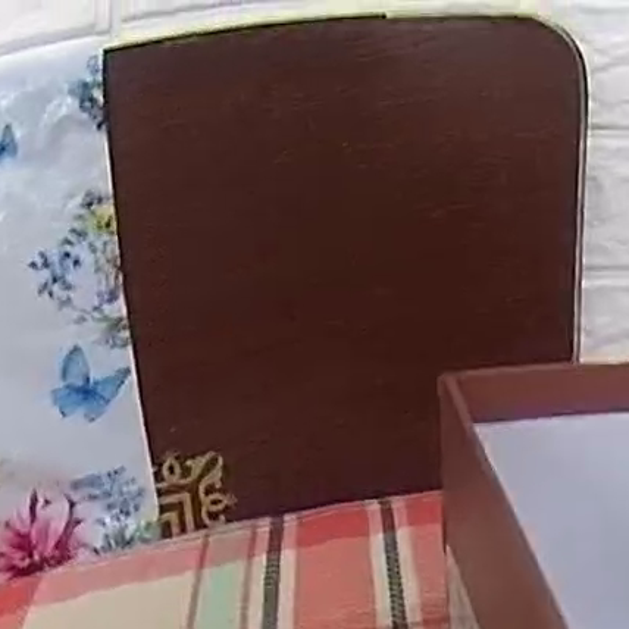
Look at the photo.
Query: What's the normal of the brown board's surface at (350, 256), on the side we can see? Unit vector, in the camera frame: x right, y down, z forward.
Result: [0.04, 0.14, -0.99]
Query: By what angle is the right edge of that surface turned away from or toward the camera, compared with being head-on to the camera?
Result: away by 4 deg
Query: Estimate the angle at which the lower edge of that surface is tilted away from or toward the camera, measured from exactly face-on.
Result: away by 5 deg
